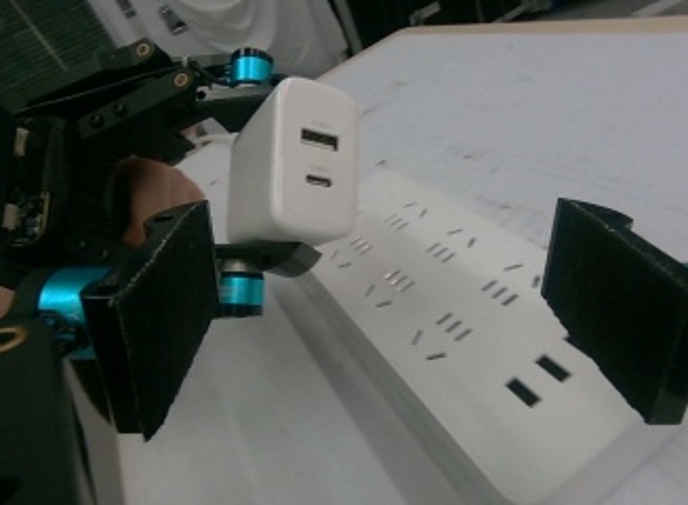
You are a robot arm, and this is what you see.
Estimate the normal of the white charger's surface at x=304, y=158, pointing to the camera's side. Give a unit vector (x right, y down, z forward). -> (0.45, -0.14, -0.88)
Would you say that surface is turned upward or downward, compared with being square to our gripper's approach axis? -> Upward.
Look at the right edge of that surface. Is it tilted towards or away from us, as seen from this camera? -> Away from us.
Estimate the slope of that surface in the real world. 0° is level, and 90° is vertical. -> 64°.
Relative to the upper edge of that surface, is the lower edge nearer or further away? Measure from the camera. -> Nearer.
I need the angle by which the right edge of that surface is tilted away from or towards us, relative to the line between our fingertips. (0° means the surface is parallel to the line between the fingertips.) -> Away from us by 27°.
